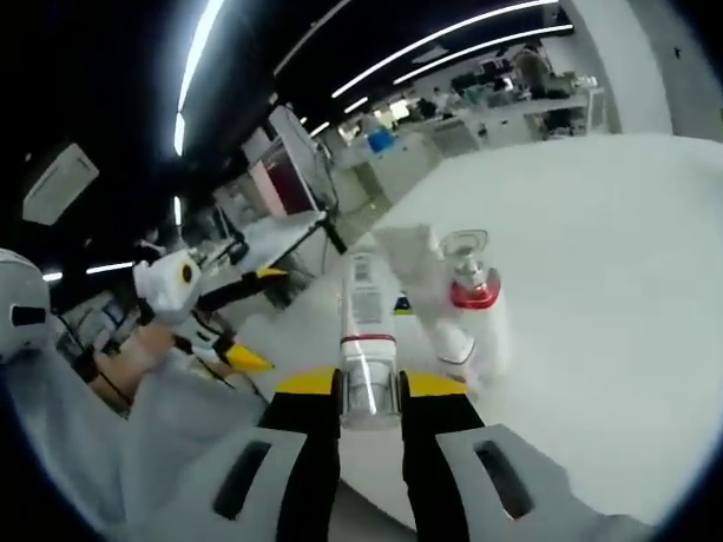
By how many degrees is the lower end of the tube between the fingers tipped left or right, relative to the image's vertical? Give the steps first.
Ends: lower (376,428); upper (358,248)
Result: 6 deg right
